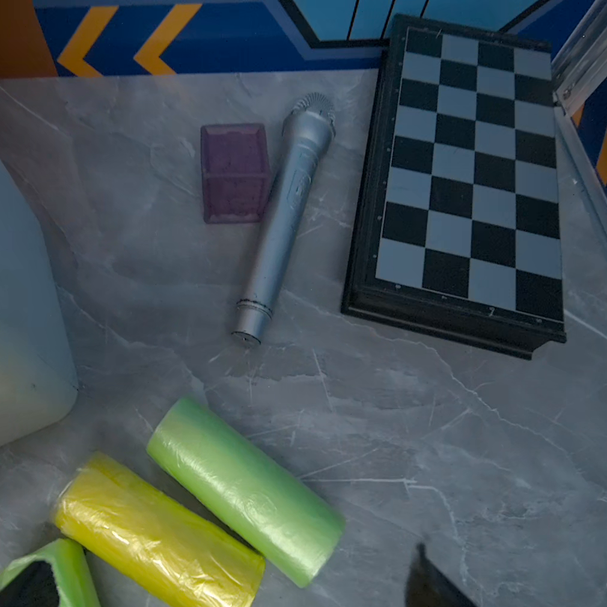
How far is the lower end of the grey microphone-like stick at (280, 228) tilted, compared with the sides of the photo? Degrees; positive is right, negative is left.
-17
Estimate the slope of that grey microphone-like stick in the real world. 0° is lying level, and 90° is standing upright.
4 degrees
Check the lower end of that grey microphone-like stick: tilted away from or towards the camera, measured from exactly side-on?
towards
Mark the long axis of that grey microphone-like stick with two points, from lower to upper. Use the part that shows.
(245, 341) and (322, 94)
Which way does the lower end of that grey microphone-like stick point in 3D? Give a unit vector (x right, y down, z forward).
x=-0.25, y=0.87, z=-0.43
